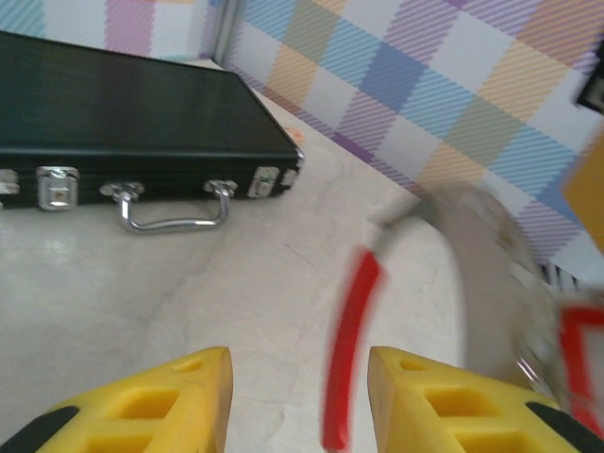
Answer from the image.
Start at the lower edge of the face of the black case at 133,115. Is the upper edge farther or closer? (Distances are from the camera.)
farther
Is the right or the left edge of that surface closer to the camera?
left
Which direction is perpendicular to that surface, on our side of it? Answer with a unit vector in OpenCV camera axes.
(0.39, -0.70, -0.60)
